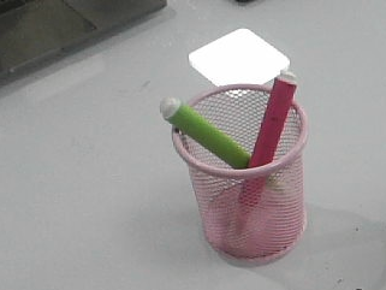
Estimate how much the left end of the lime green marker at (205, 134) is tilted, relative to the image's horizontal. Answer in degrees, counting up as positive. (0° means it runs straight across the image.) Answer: 36
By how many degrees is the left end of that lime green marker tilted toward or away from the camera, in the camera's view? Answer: 31 degrees toward
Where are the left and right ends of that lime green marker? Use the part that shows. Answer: (161, 101) and (247, 165)
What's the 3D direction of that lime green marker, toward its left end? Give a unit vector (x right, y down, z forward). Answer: [-0.71, -0.49, -0.51]
